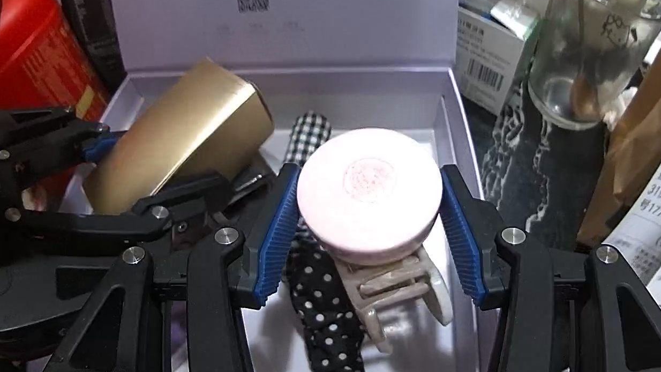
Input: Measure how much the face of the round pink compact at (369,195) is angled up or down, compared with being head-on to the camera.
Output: up by 23 degrees
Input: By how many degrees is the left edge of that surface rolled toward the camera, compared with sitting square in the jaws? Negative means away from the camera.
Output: -4
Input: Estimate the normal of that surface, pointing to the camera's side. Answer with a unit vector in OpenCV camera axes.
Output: [-0.16, -0.42, -0.89]
